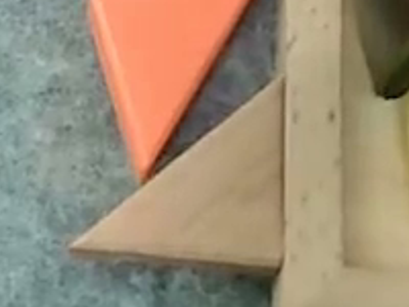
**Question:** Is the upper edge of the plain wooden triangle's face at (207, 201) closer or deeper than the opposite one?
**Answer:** deeper

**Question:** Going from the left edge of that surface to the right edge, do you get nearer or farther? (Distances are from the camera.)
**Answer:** farther

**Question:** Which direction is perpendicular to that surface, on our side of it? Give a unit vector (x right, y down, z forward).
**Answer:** [0.18, -0.34, -0.92]

